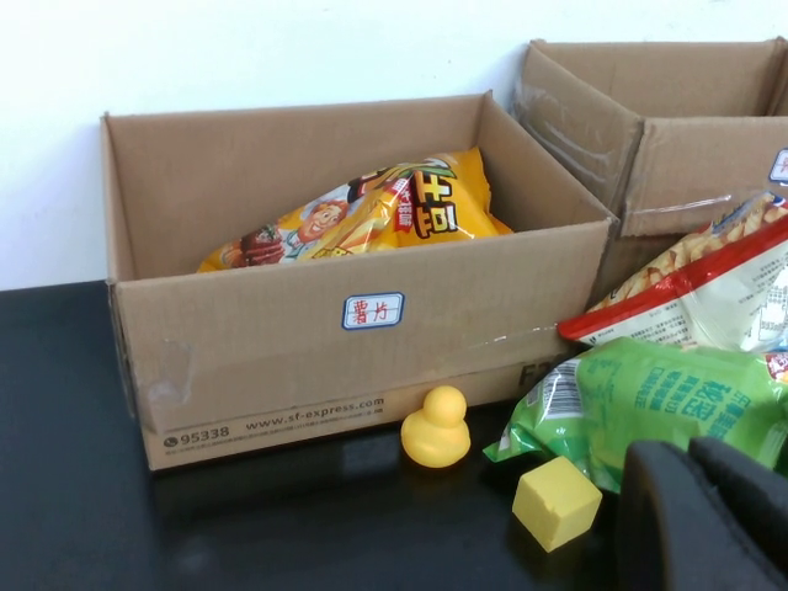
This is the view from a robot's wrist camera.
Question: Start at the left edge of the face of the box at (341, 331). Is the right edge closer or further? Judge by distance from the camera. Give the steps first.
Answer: Normal (right, down, forward): (0.34, 0.60, -0.72)
Result: further

